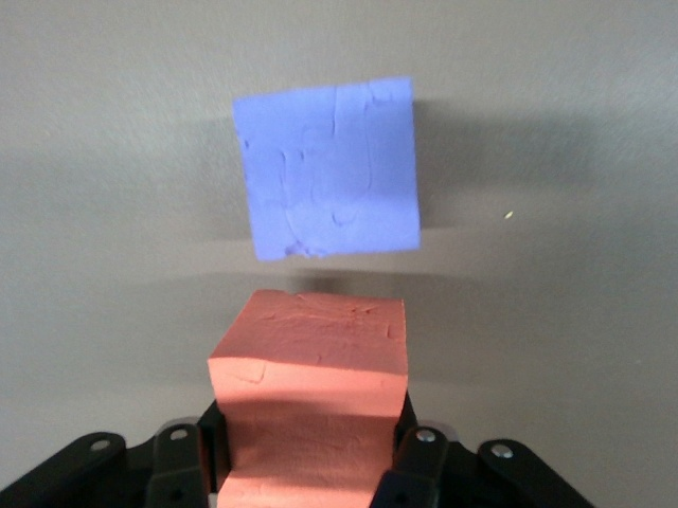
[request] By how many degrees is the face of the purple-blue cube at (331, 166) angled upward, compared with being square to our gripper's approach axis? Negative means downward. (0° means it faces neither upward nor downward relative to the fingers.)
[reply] -10
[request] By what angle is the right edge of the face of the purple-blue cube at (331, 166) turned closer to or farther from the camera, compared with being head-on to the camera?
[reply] 3° closer
